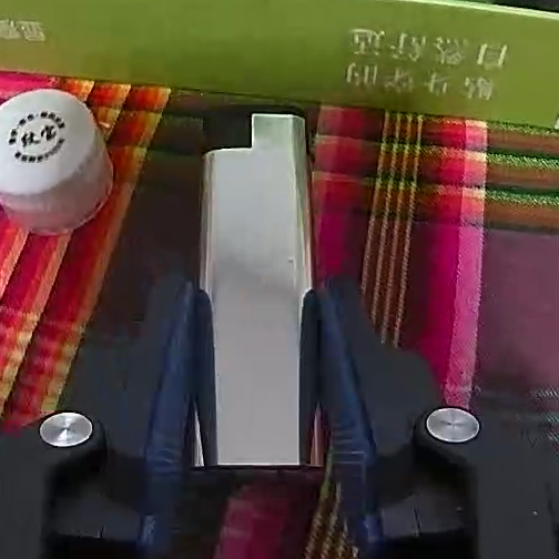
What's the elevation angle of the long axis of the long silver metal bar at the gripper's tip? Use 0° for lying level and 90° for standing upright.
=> 3°.
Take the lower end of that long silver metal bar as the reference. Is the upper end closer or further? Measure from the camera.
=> Further.
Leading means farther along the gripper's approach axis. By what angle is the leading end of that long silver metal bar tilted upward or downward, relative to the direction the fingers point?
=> 40° up.
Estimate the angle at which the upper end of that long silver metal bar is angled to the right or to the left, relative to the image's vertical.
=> 1° left.
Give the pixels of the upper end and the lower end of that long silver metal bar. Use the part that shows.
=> <253, 112> and <257, 468>
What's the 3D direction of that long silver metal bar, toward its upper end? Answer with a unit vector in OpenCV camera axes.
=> x=-0.03, y=-0.92, z=0.39
